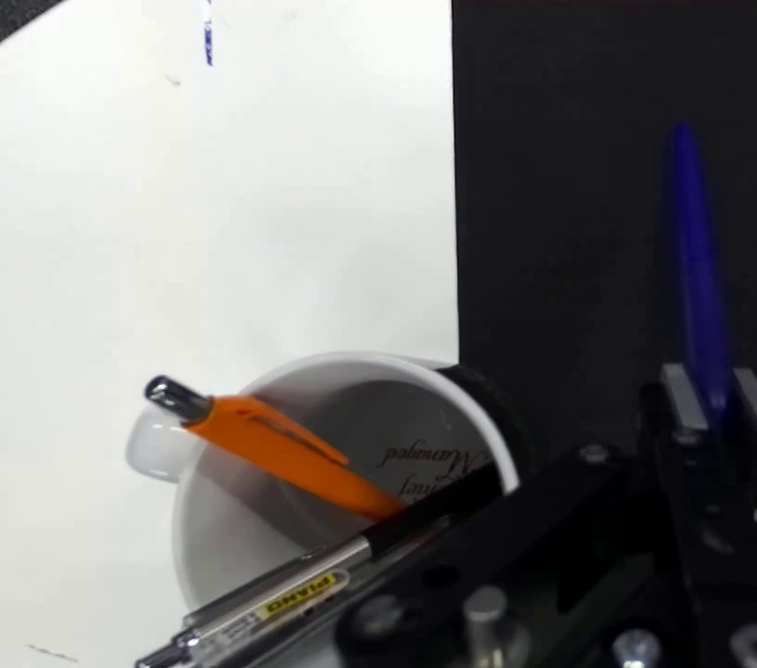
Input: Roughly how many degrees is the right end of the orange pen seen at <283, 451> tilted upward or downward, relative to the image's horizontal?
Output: 30 degrees down
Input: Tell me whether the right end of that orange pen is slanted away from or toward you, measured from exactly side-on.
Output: Away
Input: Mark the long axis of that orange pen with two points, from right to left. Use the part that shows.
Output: <399, 516> and <154, 377>
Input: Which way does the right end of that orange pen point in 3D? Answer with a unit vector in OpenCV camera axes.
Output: [0.57, 0.55, 0.61]
